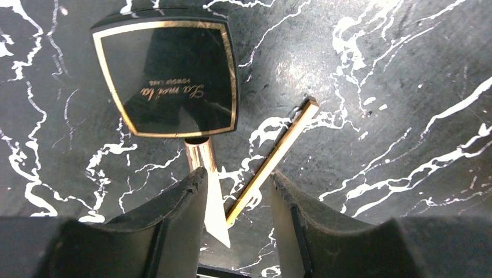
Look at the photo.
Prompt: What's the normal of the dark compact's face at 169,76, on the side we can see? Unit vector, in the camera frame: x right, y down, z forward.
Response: (0.04, 0.62, -0.78)

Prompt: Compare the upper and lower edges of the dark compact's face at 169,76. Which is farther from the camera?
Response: the lower edge

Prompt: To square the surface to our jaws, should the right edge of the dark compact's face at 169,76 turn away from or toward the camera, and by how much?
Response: turn it toward the camera by 2°

